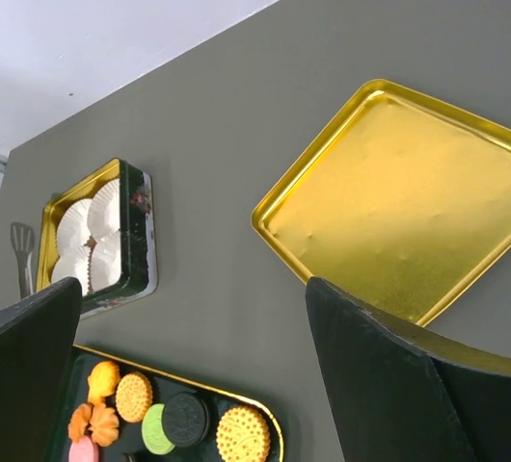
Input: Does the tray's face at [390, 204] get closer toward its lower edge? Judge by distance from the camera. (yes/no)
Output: Yes
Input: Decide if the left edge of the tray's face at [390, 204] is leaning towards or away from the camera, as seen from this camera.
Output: Away from the camera
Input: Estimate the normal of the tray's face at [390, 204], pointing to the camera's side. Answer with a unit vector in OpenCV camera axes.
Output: (-0.50, -0.30, -0.81)
